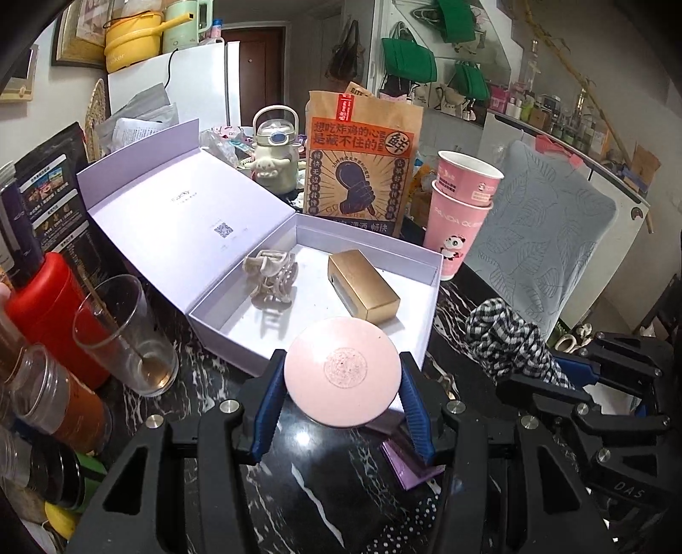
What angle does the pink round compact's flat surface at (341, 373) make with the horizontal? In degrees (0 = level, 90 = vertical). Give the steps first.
Normal (right, down, forward): (0.05, -0.58, -0.81)
Up: (0.06, -0.73, -0.68)
Result: 12 degrees
